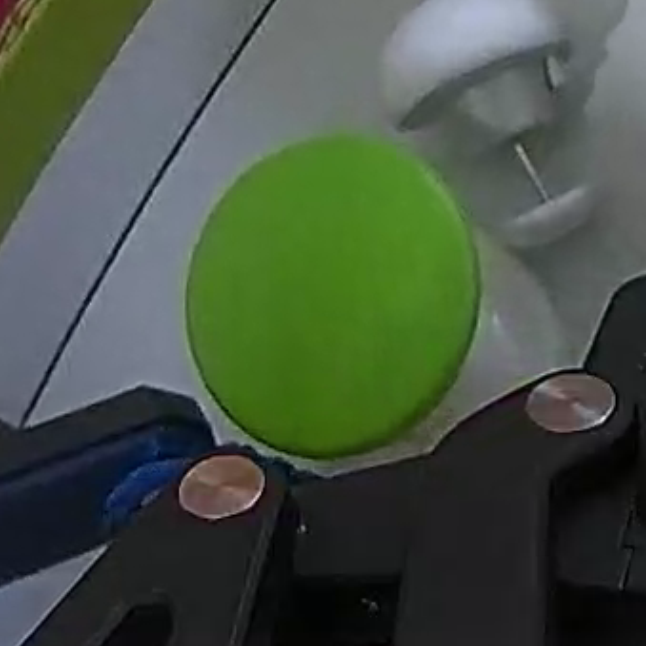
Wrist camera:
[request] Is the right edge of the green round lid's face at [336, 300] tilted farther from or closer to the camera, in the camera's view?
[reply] Closer to the camera
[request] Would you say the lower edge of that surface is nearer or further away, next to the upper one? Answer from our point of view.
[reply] Nearer
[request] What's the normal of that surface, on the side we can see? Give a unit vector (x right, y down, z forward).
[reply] [-0.45, -0.23, -0.86]
